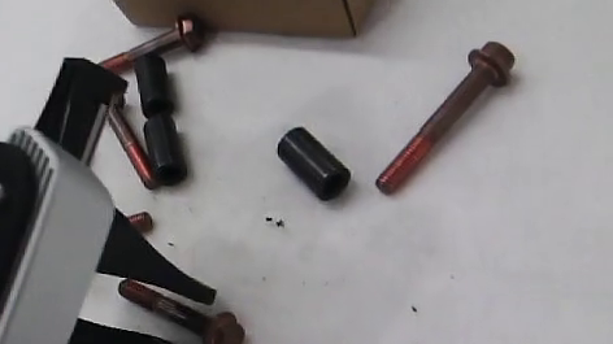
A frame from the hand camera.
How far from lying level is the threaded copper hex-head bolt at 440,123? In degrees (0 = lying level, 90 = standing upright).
3°.

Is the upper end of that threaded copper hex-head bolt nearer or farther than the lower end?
Farther.

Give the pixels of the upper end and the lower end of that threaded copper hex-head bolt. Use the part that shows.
506,47 and 380,191

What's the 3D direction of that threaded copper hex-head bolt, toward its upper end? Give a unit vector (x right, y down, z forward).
x=0.64, y=-0.74, z=0.18

